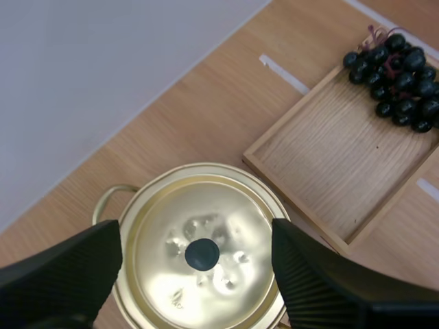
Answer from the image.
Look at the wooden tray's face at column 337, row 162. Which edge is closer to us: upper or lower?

Lower.

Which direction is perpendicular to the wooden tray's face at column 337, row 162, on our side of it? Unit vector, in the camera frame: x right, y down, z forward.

x=-0.08, y=-0.27, z=-0.96

